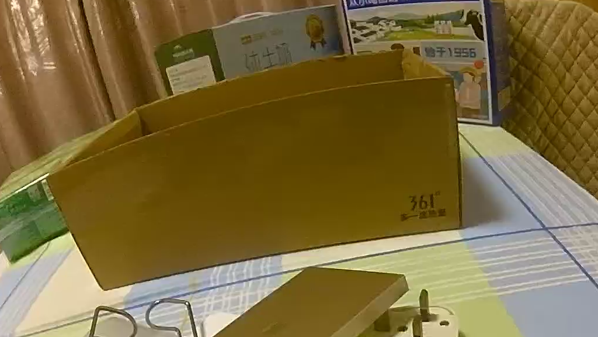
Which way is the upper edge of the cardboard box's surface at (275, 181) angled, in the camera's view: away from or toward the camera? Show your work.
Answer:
Normal (right, down, forward): [-0.06, 0.37, -0.93]
Result: Toward.
